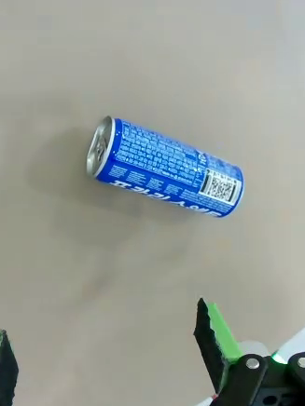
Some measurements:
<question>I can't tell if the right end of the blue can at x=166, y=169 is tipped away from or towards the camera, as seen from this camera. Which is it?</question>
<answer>Away</answer>
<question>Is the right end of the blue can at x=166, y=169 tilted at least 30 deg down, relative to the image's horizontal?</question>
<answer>No</answer>
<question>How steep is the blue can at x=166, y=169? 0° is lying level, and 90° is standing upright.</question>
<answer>2 deg</answer>
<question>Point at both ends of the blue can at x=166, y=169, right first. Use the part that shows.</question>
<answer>x=241, y=198 and x=91, y=143</answer>
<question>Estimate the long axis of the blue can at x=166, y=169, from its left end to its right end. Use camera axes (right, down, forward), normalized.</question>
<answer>x=0.86, y=0.27, z=0.43</answer>
